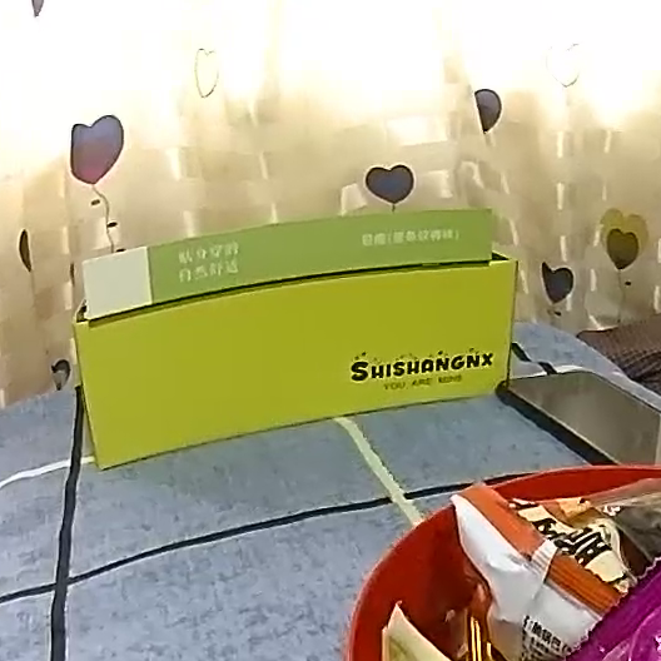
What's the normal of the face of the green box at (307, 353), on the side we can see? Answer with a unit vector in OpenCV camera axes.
[0.22, 0.25, -0.94]
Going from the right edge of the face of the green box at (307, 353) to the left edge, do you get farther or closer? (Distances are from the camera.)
closer
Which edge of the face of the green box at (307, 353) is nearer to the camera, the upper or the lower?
upper
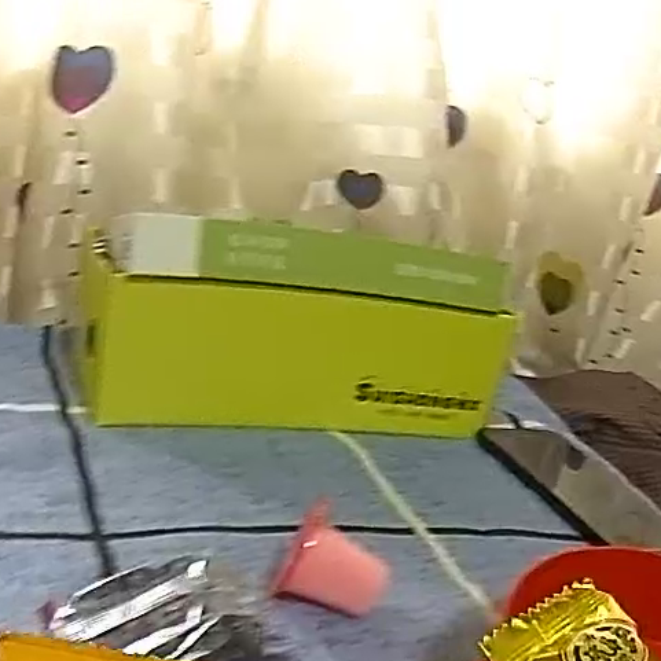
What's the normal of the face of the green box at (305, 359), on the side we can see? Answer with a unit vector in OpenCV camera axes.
[0.34, 0.33, -0.88]
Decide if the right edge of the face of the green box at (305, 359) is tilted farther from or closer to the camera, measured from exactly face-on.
farther
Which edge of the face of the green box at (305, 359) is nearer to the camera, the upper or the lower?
upper
